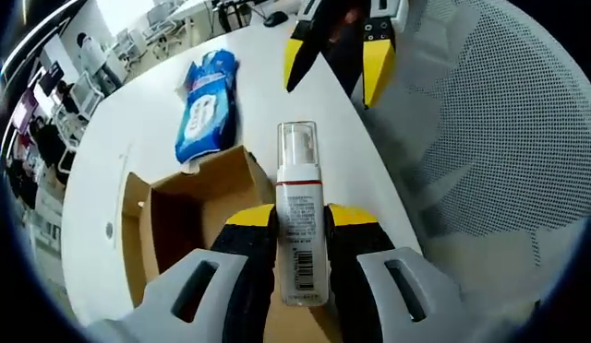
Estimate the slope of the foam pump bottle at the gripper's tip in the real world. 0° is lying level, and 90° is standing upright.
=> 8 deg
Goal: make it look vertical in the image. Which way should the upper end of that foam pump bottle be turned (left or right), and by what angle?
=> Turn it right by 3 deg
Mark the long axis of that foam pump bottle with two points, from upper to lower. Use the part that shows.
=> column 296, row 121 and column 306, row 306
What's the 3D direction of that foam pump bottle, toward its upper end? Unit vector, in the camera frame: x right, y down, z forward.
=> x=-0.04, y=-0.96, z=0.29
